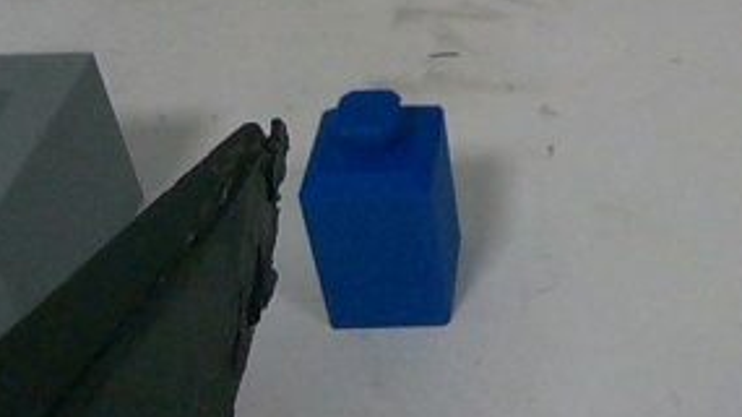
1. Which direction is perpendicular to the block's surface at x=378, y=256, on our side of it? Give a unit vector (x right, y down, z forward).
[-0.10, 0.75, -0.65]
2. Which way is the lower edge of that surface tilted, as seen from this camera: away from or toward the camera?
Away.
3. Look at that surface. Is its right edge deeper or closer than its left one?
Closer.
